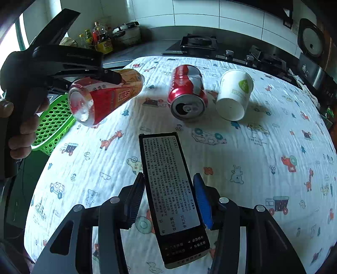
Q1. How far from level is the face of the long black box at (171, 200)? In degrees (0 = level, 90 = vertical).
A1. 13°

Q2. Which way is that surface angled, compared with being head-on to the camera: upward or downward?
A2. up

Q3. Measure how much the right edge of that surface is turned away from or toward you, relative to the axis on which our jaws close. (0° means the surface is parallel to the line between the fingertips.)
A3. away by 6°

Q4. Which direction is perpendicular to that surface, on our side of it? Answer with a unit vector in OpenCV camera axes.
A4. [0.11, -0.68, -0.72]

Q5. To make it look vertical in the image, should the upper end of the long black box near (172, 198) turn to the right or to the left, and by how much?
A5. turn it right by 13°

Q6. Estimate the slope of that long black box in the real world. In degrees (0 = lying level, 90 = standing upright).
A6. 3°

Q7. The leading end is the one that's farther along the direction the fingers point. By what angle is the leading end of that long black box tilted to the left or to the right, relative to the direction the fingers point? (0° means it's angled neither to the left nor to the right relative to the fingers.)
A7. left by 14°

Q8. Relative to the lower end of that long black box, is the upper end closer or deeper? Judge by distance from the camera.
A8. deeper

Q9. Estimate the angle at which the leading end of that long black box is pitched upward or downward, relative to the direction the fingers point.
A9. up by 36°

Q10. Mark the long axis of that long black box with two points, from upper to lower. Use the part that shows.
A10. (157, 129) and (188, 265)

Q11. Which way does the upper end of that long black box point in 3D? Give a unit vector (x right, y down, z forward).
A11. [-0.20, -0.73, 0.66]

